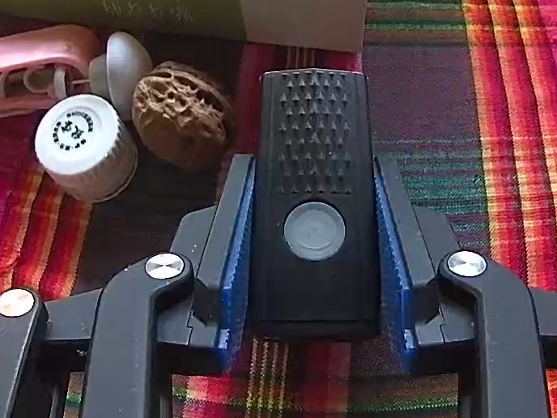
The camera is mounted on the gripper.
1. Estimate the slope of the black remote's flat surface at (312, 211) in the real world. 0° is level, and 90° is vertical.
1 deg
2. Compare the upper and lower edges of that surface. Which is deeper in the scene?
the upper edge
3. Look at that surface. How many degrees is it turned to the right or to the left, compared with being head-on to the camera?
1 deg to the left
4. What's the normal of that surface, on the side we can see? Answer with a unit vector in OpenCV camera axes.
x=-0.08, y=-0.33, z=-0.94
